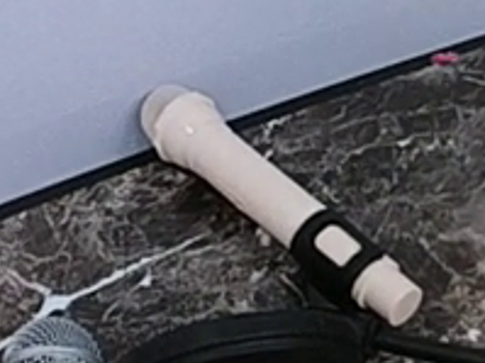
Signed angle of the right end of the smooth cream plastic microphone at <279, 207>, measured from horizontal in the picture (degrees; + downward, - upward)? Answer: 40
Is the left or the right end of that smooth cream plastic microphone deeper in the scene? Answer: left
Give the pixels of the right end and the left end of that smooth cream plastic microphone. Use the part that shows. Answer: <413, 314> and <148, 95>
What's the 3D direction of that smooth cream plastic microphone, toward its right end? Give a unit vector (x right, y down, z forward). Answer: x=0.60, y=0.50, z=-0.63
